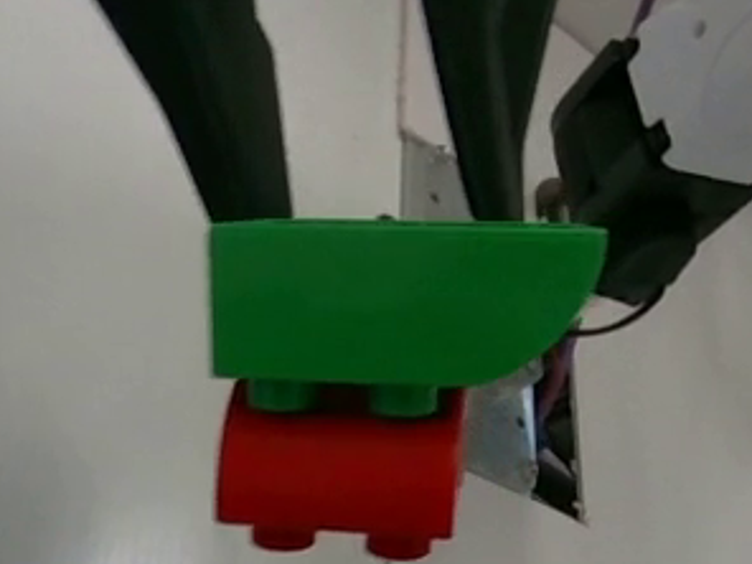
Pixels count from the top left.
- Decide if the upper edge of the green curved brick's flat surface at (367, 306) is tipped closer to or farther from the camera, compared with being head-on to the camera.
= closer to the camera
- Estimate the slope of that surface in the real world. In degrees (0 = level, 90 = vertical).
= 62°
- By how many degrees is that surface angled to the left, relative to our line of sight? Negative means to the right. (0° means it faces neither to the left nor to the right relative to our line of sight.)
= 7
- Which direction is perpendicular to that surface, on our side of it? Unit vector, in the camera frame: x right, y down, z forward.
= [-0.10, 0.16, -0.98]
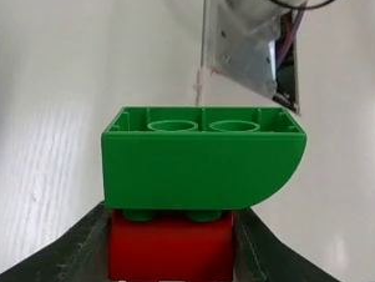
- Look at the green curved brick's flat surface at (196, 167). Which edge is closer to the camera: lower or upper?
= the upper edge
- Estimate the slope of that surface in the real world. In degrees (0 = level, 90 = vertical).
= 54°
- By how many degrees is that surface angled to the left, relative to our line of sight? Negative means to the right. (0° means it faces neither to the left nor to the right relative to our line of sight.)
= -1
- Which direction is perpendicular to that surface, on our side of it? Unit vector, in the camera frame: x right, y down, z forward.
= [0.00, 0.31, -0.95]
